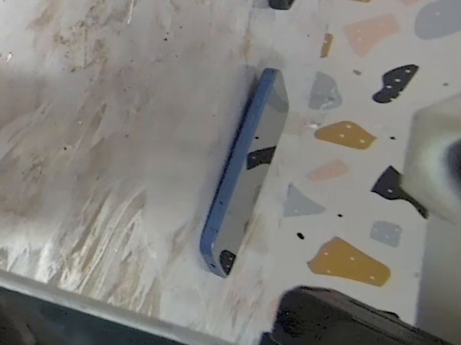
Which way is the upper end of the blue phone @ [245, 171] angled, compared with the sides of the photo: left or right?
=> right
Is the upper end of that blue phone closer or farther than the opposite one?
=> farther
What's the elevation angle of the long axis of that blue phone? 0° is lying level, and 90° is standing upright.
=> 2 deg
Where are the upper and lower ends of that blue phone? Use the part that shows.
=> [281, 70] and [211, 271]
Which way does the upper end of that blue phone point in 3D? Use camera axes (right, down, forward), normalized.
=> [0.32, -0.93, 0.21]
